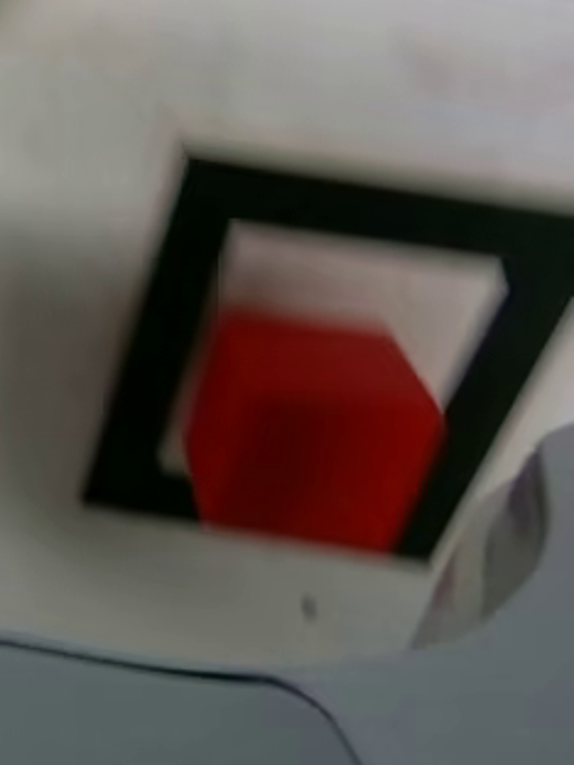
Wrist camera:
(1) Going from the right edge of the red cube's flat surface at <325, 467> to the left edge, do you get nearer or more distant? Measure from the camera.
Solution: nearer
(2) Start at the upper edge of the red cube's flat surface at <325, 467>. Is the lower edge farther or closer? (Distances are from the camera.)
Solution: farther
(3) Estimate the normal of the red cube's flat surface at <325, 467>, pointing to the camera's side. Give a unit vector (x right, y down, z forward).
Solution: [0.20, 0.48, -0.85]
